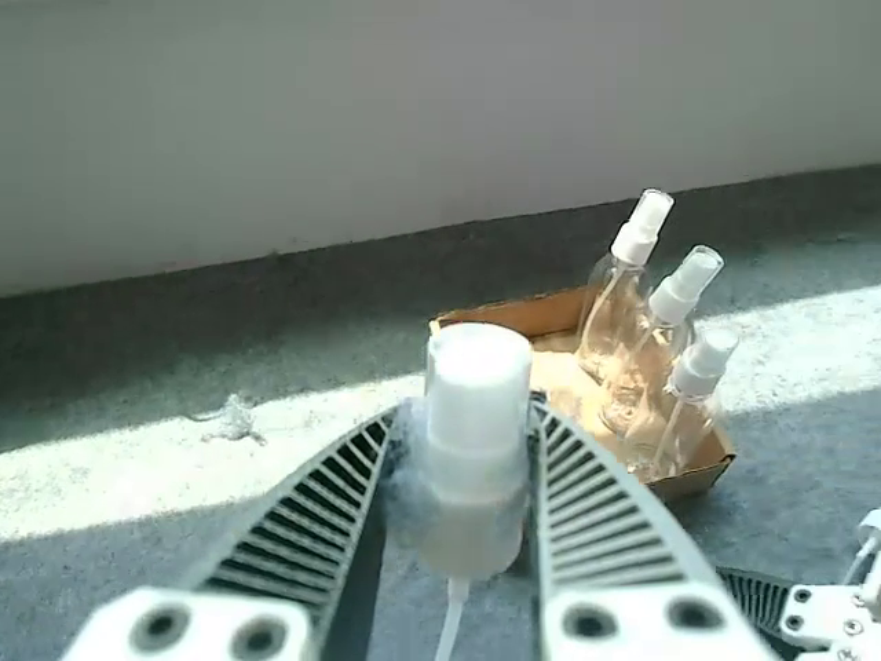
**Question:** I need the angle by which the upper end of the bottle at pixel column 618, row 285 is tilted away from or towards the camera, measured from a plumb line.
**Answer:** 7 degrees away

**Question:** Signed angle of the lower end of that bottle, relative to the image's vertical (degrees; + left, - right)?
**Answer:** 22

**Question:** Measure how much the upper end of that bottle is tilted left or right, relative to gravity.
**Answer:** 4 degrees right

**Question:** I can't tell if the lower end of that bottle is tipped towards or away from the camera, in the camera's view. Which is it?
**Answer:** away

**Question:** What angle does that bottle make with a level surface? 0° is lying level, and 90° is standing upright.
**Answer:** 82 degrees

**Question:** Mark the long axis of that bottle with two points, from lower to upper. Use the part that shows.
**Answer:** column 581, row 375 and column 657, row 190

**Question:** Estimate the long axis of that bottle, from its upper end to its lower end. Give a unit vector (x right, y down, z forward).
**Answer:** (-0.10, 0.70, 0.71)

